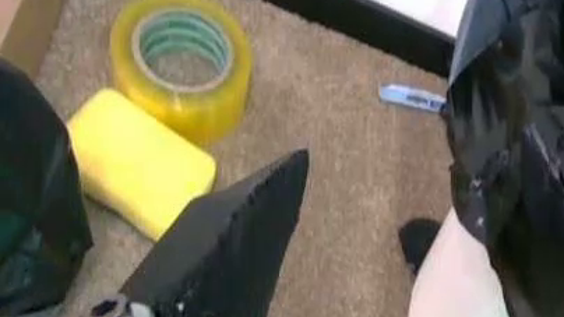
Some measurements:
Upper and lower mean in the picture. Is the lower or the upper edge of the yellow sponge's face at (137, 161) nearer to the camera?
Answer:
lower
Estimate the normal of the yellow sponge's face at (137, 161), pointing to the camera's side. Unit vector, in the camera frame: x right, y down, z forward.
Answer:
(0.20, -0.48, -0.85)
